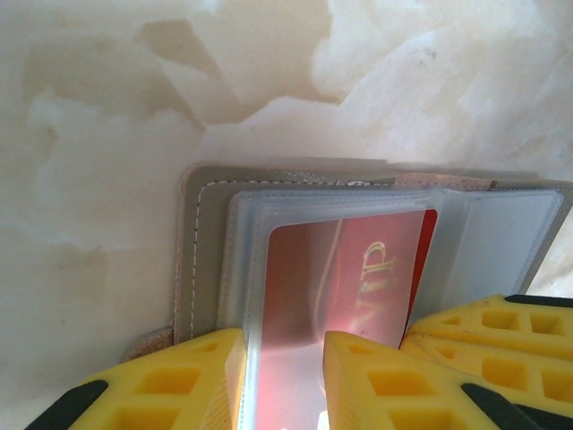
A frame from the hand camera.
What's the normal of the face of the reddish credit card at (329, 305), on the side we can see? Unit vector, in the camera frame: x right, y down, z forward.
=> [0.44, 0.34, -0.83]
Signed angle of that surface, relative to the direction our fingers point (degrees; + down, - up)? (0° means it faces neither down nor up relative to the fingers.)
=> -3
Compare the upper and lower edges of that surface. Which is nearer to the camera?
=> upper
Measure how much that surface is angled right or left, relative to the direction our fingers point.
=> 26° right
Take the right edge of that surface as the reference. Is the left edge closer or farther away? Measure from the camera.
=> closer
